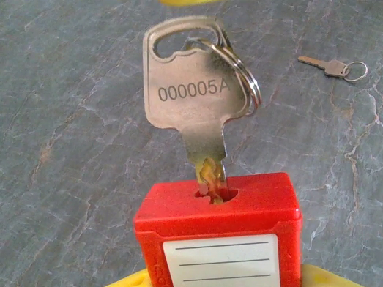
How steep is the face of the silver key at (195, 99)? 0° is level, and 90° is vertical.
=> 44°.
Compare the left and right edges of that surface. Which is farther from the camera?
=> The left edge.
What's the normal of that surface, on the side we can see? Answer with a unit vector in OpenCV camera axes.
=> [-0.16, 0.20, -0.97]
